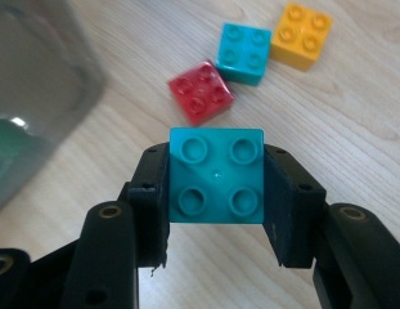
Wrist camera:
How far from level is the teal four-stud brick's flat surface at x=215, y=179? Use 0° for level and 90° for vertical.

6 degrees

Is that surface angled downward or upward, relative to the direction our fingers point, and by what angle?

20 degrees up

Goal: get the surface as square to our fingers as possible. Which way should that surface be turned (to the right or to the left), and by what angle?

turn it 7 degrees right

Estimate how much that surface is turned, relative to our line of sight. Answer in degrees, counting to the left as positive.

0

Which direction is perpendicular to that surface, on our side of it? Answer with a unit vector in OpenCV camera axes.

x=-0.05, y=-0.04, z=-1.00

